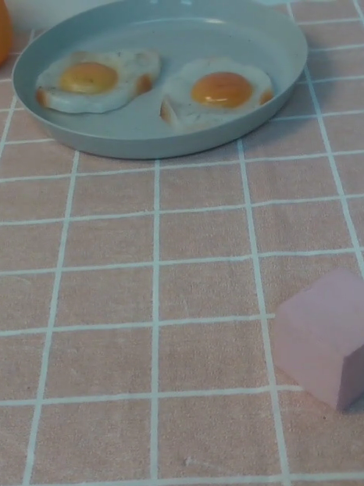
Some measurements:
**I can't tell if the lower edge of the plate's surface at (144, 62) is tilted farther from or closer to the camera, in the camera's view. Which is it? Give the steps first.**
Normal (right, down, forward): x=-0.08, y=-0.75, z=-0.66
Result: closer

